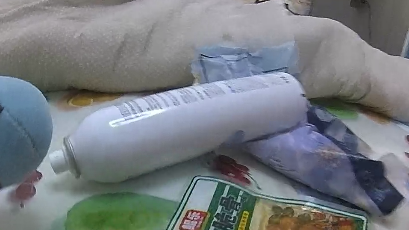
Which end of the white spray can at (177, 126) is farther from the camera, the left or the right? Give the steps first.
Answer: Ends: left (52, 168); right (305, 94)
Axis, right to left (right, down, forward): [-0.85, 0.24, -0.47]
Result: Right.
